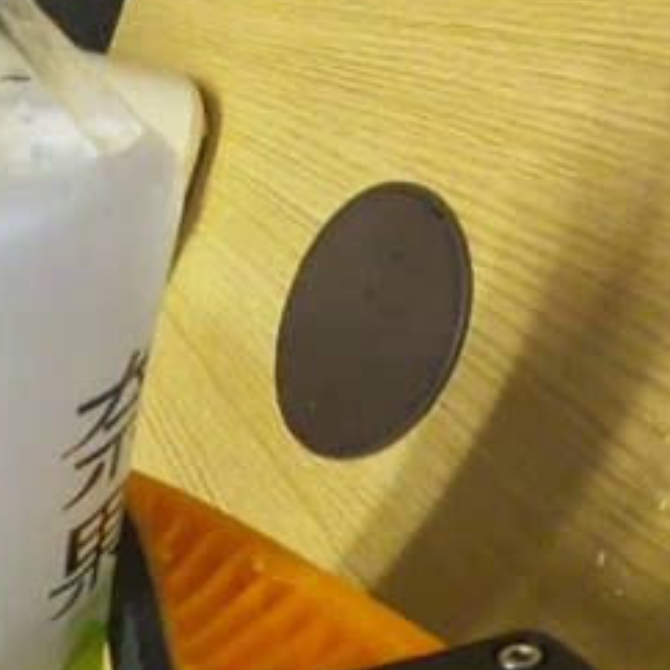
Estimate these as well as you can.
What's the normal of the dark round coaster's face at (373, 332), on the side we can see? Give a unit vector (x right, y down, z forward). x=-0.77, y=-0.19, z=-0.60
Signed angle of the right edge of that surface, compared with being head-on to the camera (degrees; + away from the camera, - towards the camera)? -50
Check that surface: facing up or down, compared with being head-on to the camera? Up
